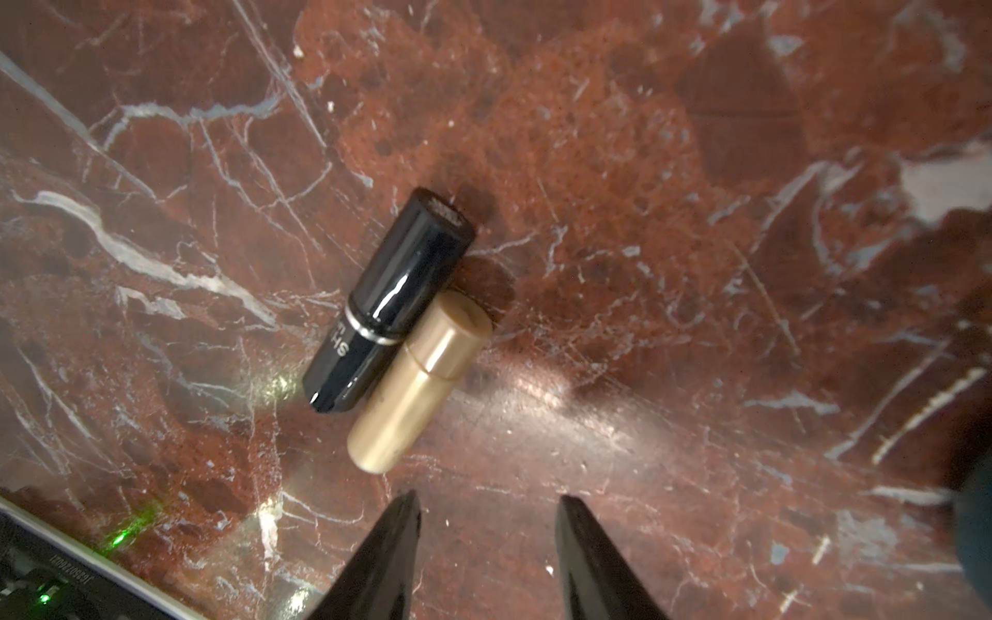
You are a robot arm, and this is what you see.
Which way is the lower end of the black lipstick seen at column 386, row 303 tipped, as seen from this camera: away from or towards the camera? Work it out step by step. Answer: Ends: lower column 317, row 411; upper column 449, row 204
Axis, upper to lower (right, down, forward): x=-0.61, y=0.71, z=0.36
Result: Away
